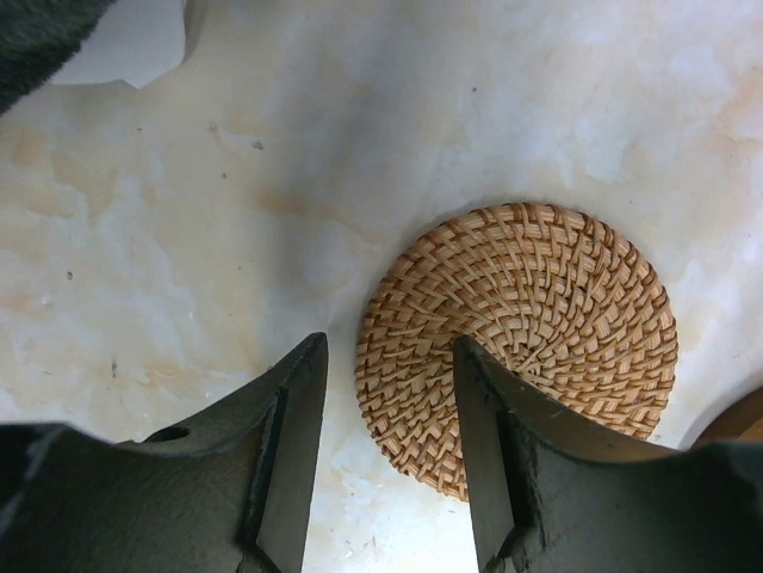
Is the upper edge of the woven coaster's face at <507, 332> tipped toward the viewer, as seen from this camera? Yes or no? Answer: Yes
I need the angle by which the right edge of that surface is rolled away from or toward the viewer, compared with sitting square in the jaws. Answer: Toward by 1°
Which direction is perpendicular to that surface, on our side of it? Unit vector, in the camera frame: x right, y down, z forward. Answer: (-0.05, 0.23, -0.97)
